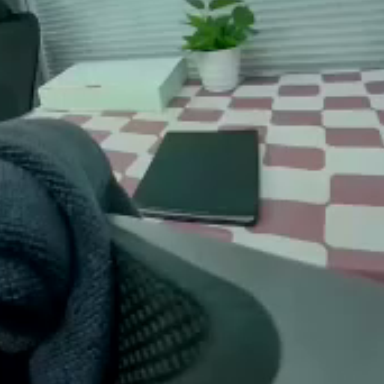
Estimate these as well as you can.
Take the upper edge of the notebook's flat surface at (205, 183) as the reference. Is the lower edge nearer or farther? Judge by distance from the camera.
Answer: Nearer
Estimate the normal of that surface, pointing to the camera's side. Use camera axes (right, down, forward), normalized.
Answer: [-0.06, -0.83, -0.56]
